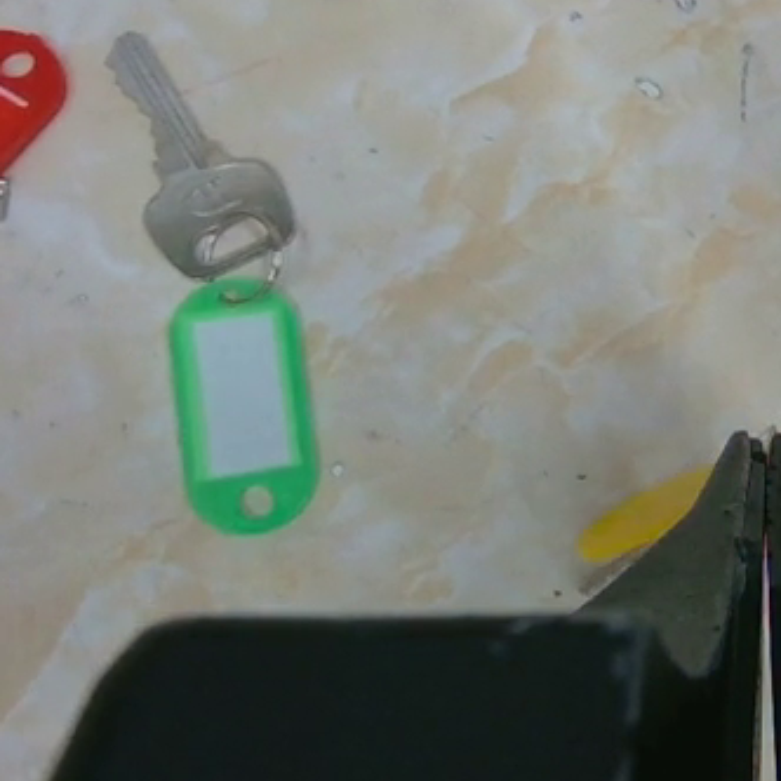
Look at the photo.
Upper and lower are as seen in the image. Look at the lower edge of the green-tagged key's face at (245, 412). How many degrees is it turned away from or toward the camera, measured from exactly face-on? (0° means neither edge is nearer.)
toward the camera by 7 degrees
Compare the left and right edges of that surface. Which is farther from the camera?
the left edge
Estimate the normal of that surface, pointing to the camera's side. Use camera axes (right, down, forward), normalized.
[-0.11, -0.14, -0.98]
